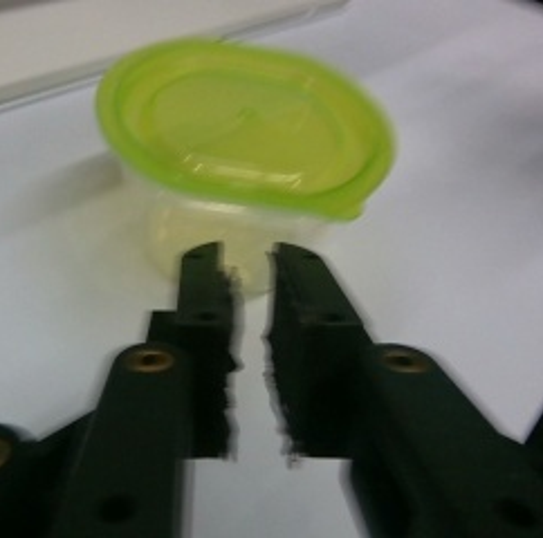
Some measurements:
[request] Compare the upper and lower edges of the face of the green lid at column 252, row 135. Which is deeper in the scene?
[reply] Upper
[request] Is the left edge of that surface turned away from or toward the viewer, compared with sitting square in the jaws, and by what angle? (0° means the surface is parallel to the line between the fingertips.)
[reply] Toward by 6°
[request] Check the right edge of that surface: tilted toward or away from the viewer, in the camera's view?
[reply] Away
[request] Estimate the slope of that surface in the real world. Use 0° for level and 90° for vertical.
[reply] 1°
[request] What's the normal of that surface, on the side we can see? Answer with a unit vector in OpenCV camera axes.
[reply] [0.21, -0.64, -0.74]
